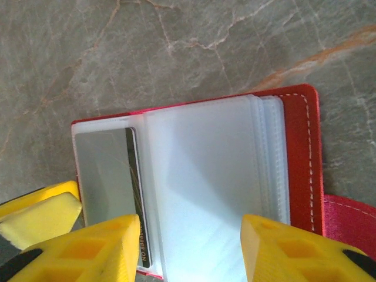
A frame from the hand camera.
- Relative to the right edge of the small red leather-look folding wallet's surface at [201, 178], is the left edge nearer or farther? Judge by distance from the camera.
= farther
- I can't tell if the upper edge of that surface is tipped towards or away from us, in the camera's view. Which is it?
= towards
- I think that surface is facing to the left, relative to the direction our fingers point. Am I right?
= yes
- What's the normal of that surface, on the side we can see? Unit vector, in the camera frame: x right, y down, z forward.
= (-0.58, 0.13, -0.80)
